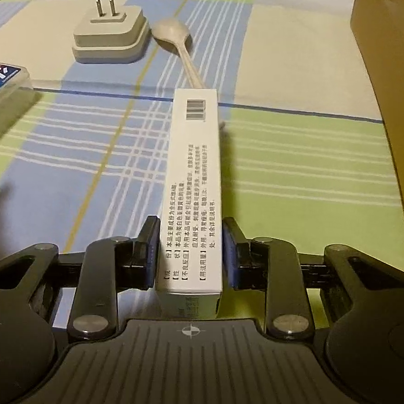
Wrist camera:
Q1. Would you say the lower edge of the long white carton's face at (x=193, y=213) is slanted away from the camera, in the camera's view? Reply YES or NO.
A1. NO

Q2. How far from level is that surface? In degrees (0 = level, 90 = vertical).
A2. 5 deg.

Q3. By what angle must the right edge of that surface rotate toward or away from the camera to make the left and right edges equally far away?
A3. Turn it away from the camera by 2 deg.

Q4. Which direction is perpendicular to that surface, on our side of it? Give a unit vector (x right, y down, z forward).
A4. (-0.01, -0.59, -0.80)

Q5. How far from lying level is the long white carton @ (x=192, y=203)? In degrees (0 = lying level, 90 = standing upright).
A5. 5 deg.

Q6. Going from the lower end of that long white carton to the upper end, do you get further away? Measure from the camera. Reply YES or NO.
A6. YES

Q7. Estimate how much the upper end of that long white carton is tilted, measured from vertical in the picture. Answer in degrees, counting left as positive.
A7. -1

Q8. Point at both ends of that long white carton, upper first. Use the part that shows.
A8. (x=195, y=88) and (x=190, y=318)

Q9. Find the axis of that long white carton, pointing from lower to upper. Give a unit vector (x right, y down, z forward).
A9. (0.00, -0.80, 0.59)

